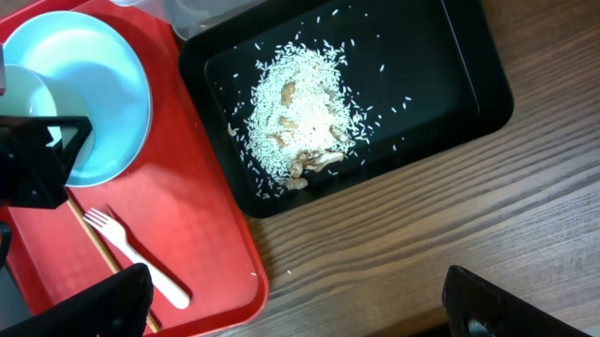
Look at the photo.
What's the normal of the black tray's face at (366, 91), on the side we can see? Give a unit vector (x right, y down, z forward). [-0.10, 0.13, -0.99]
